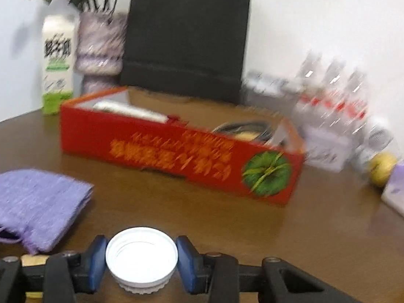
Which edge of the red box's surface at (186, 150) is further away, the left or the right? the left edge
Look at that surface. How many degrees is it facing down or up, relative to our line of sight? down by 20°
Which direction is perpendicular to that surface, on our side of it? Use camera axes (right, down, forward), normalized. [-0.18, 0.34, -0.92]
